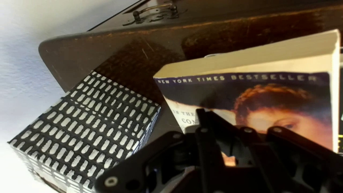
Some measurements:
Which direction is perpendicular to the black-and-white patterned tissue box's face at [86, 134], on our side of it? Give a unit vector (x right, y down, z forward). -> x=0.26, y=-0.58, z=-0.77
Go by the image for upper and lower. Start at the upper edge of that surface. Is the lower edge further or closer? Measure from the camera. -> Closer.
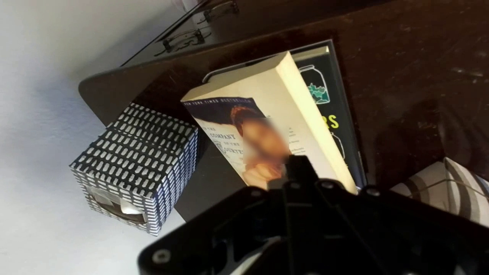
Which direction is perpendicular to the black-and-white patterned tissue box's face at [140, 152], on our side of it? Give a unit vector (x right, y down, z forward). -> x=0.15, y=-0.64, z=-0.76
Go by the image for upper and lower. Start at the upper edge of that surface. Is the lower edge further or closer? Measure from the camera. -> Closer.
